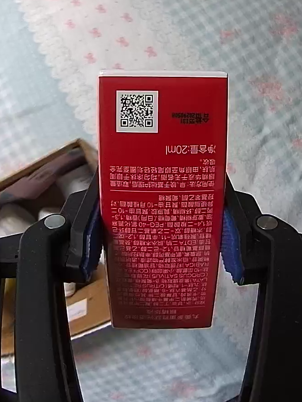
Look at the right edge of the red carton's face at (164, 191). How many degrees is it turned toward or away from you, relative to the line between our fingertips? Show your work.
Normal (right, down, forward): x=-0.03, y=0.32, z=-0.95
Line between the fingertips: x=1.00, y=0.01, z=-0.02
Result: 1 deg toward
